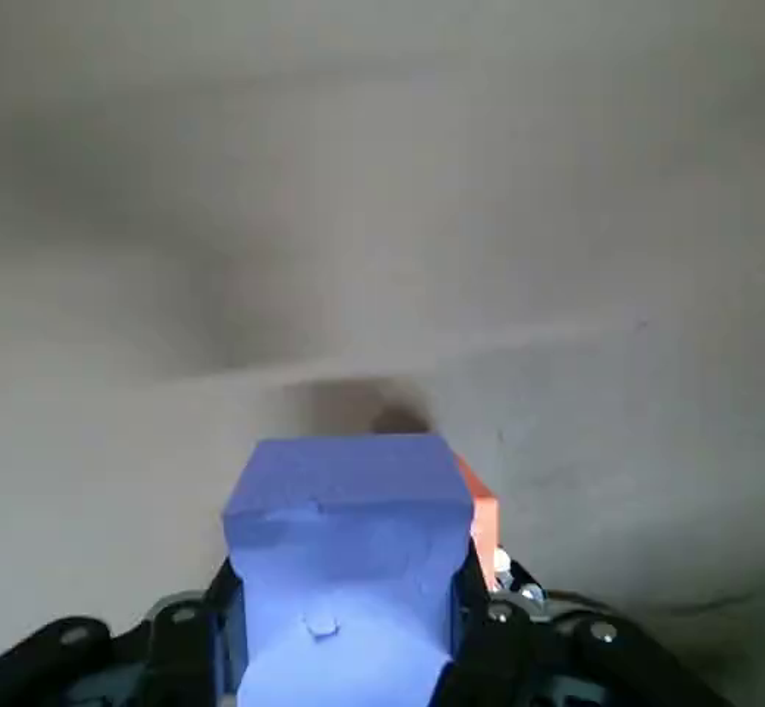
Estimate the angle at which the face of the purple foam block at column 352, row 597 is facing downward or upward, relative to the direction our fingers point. 0°
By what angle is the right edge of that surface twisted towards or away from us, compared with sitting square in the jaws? away from us by 4°
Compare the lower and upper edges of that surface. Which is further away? the lower edge
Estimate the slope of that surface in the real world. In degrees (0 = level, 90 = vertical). 6°
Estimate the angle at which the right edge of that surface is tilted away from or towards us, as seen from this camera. away from us by 1°
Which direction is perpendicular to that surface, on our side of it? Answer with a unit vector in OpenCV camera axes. [0.06, 0.12, -0.99]
